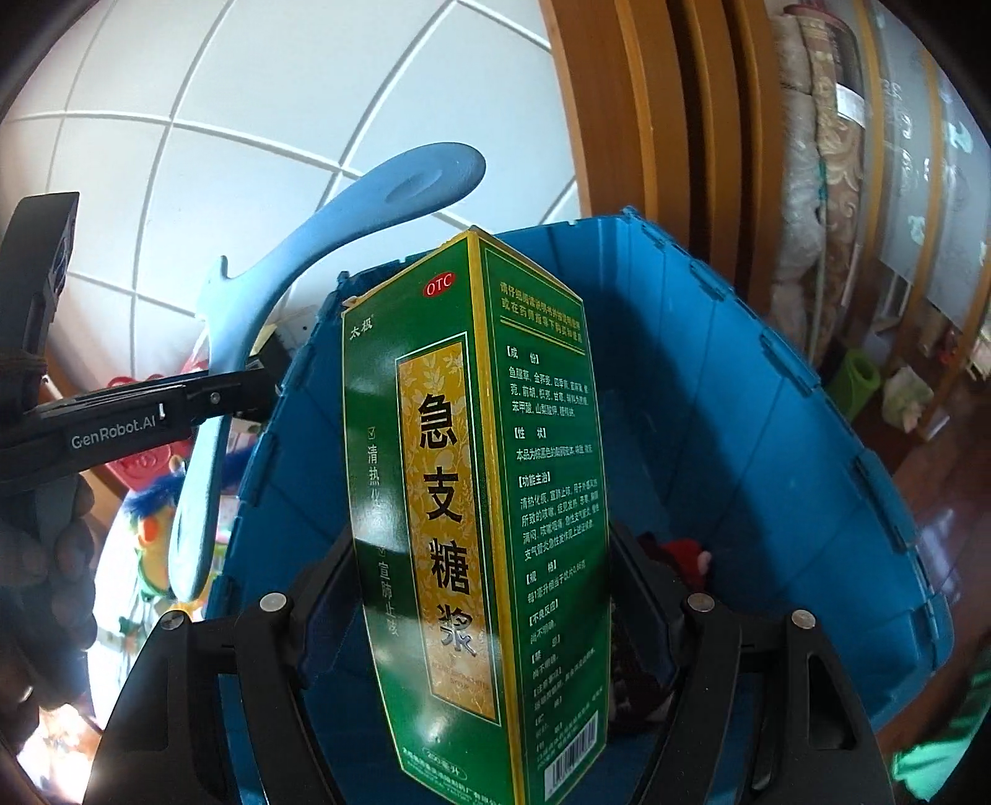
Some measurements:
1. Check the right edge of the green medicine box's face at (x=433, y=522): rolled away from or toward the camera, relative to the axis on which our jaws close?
toward the camera
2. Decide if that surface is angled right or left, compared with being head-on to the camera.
left
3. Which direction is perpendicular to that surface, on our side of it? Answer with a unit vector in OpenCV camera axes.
(-0.60, -0.12, -0.79)
